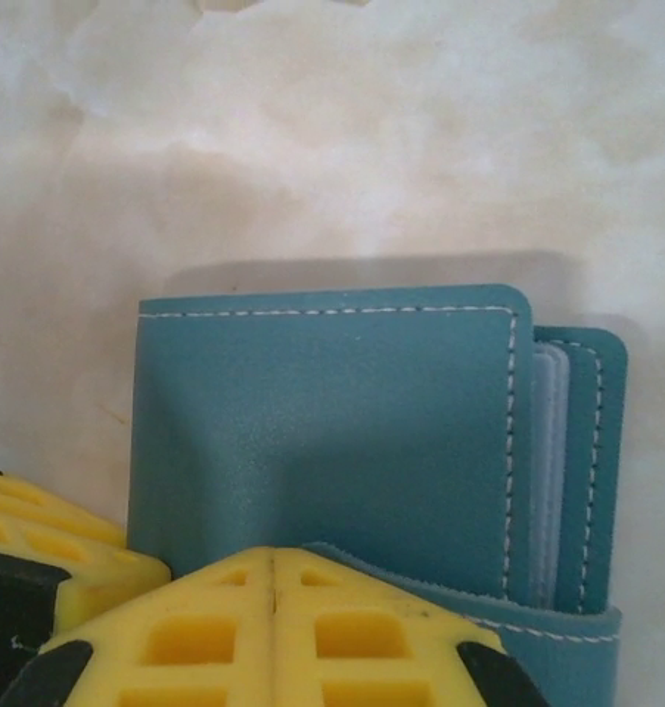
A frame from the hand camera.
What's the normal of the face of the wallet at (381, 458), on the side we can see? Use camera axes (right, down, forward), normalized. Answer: [-0.25, -0.05, -0.97]
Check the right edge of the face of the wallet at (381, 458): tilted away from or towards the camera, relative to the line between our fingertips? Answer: Towards.
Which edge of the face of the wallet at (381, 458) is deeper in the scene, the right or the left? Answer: Left.
